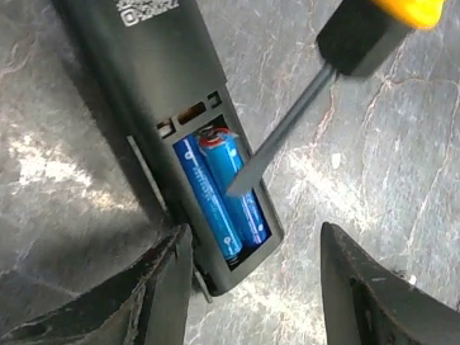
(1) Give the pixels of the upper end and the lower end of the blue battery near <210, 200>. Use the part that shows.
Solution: <181, 139> and <238, 260>
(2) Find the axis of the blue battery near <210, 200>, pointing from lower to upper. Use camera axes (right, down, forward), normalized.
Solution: [-0.38, -0.86, -0.34]
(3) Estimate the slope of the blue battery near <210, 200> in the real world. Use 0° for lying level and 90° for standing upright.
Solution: 1°
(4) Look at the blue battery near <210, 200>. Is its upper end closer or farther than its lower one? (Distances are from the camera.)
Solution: closer
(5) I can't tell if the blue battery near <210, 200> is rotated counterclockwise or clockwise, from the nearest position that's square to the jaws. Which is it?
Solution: counterclockwise
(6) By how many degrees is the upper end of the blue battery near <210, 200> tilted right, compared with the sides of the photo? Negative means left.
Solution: -25
